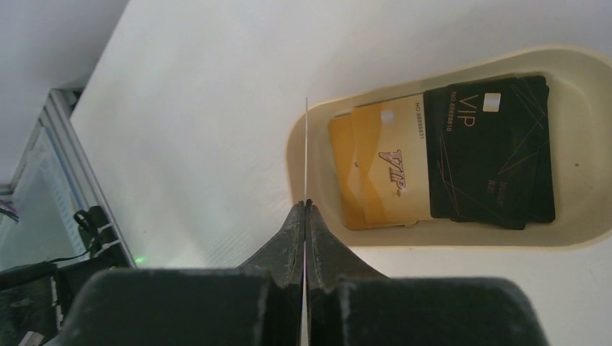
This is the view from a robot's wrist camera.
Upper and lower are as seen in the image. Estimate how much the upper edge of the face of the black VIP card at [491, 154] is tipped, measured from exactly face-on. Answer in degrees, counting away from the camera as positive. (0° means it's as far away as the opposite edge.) 0
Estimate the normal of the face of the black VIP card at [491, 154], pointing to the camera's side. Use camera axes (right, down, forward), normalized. x=-0.49, y=0.06, z=-0.87
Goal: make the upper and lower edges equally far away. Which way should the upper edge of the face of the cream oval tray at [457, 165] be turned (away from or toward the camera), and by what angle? turn it away from the camera by 3 deg
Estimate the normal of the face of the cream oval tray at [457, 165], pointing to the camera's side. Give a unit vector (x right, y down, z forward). x=-0.50, y=0.07, z=-0.86
